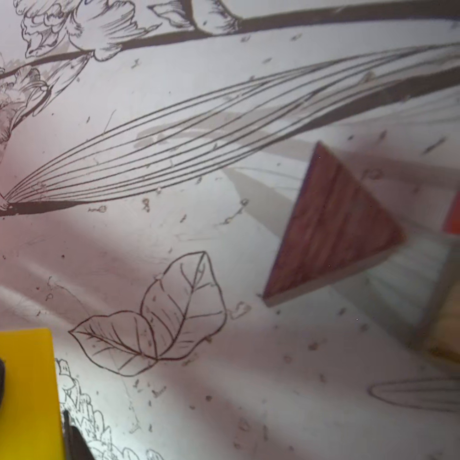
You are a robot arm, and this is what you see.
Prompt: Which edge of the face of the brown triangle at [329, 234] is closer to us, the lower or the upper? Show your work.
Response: Normal (right, down, forward): (0.00, -0.25, -0.97)
Result: The lower edge.

